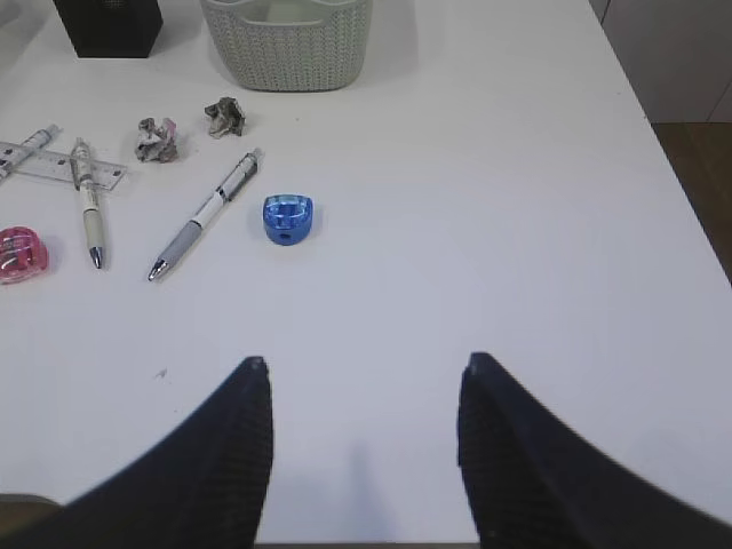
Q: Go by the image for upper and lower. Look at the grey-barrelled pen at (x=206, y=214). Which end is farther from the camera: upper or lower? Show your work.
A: Ends: upper (x=259, y=150); lower (x=150, y=280)
Axis, lower to upper (right, down, forward): [0.40, -0.74, 0.55]
Result: the upper end
